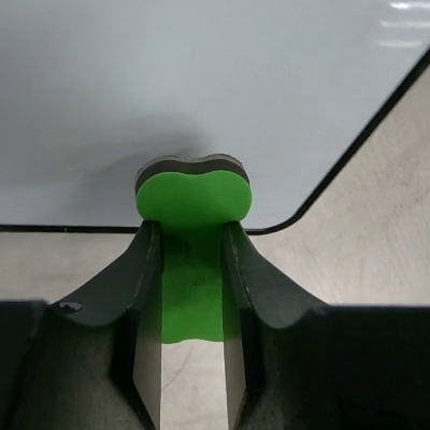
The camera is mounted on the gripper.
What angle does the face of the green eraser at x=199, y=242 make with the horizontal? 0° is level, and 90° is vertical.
19°

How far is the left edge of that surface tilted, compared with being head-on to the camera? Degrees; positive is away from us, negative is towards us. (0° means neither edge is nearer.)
-3

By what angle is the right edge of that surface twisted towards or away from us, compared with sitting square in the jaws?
3° away from us

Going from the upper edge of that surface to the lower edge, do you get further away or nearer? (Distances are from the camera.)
further away

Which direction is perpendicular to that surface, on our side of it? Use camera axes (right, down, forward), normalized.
[0.08, 0.44, -0.89]

